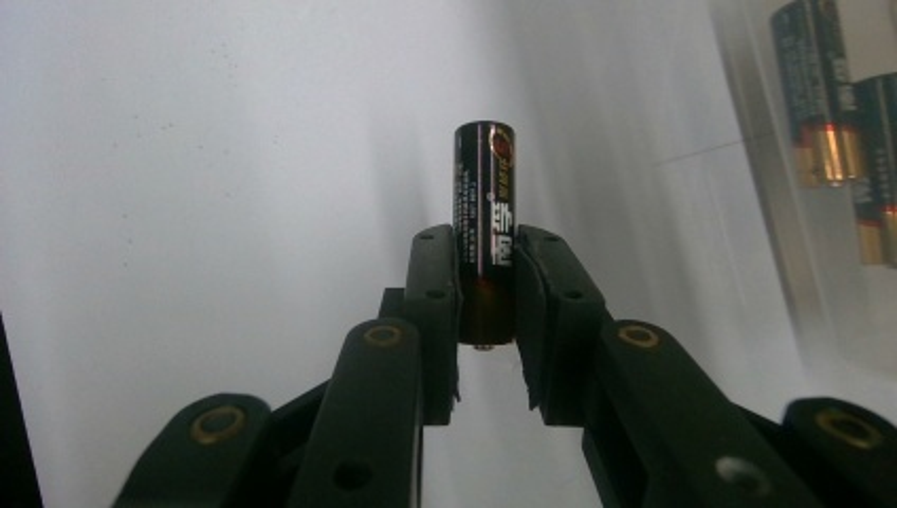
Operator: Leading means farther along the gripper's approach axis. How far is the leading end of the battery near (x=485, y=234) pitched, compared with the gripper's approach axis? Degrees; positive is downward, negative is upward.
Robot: -67
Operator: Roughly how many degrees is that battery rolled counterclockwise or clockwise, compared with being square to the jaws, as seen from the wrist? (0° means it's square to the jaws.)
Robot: CCW by 1 deg.
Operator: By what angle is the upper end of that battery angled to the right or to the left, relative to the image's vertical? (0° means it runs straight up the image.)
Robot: Left by 1 deg.
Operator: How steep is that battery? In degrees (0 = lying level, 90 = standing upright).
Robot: 2 deg.
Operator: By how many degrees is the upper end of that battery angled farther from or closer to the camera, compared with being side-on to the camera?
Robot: Farther by 8 deg.
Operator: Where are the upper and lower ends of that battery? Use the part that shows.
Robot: (x=483, y=121) and (x=487, y=346)
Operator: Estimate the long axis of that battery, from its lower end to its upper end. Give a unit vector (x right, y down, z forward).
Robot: [-0.01, -1.00, 0.09]
